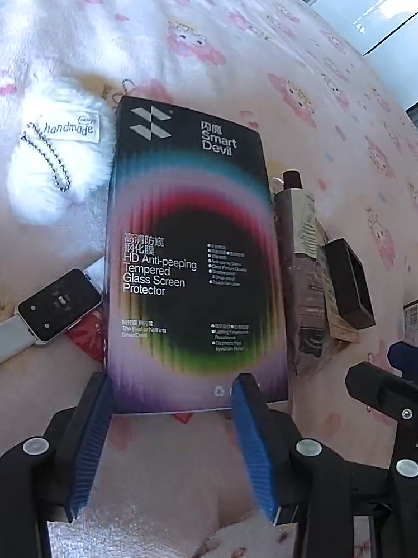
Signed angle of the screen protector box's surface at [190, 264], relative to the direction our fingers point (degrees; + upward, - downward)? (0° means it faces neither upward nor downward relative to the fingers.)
29
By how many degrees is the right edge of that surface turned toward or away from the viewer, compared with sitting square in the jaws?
away from the viewer by 21 degrees
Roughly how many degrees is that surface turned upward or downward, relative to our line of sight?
upward by 19 degrees
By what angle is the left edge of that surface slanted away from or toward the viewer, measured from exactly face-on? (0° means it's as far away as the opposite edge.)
toward the viewer by 26 degrees
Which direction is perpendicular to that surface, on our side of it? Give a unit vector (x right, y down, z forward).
(0.47, -0.25, -0.85)
